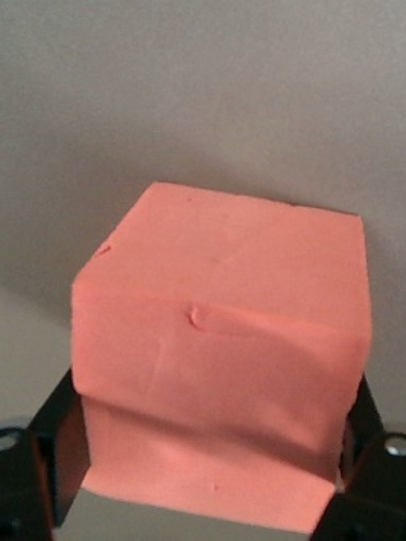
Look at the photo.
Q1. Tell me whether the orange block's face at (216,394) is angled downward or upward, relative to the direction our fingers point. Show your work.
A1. Normal (right, down, forward): (-0.17, 0.46, -0.87)
Fingers: (0.09, -0.23, 0.97)
Result: down

